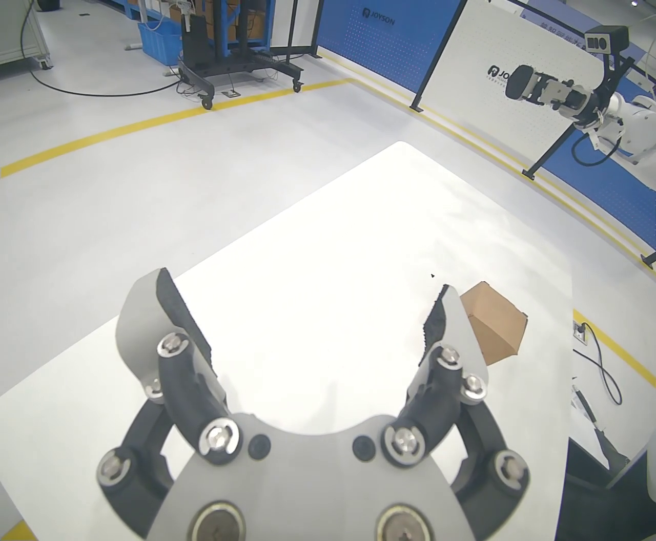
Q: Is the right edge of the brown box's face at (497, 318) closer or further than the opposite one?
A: further
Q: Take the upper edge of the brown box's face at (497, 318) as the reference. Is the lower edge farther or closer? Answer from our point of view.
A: closer
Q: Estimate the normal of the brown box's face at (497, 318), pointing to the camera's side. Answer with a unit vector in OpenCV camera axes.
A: (0.30, -0.57, -0.76)
